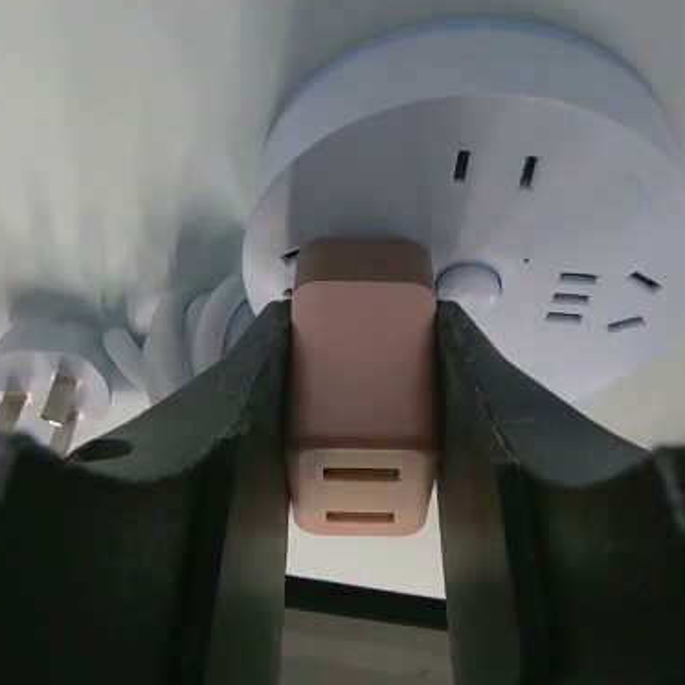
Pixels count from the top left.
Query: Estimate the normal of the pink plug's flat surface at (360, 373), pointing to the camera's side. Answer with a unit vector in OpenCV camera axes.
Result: (0.01, -0.34, -0.94)
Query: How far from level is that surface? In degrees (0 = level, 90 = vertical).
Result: 73°
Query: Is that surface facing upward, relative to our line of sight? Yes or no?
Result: yes
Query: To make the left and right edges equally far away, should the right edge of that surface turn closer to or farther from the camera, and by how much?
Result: turn it 2° closer to the camera
